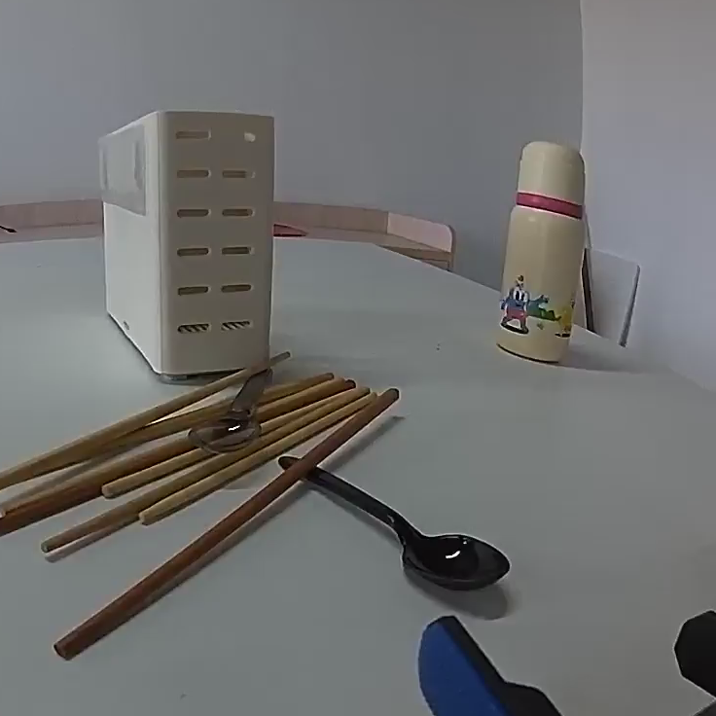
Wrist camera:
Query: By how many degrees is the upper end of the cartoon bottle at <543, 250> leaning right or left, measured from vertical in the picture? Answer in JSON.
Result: {"direction": "right", "degrees": 6}
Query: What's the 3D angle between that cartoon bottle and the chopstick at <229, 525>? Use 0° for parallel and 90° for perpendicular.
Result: 83 degrees
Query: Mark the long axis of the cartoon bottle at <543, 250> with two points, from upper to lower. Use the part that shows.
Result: <550, 142> and <529, 358>
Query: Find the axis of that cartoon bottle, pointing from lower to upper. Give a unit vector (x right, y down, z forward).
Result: (0.13, -0.97, -0.19)
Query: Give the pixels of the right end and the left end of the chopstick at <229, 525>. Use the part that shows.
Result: <396, 388> and <59, 656>
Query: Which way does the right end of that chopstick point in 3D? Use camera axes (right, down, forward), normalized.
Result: (0.40, -0.25, 0.88)
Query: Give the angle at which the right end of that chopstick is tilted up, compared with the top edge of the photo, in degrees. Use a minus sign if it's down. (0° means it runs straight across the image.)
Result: 38
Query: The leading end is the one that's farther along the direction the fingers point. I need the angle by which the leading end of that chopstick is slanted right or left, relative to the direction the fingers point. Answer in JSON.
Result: {"direction": "right", "degrees": 41}
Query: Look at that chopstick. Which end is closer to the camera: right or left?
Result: left
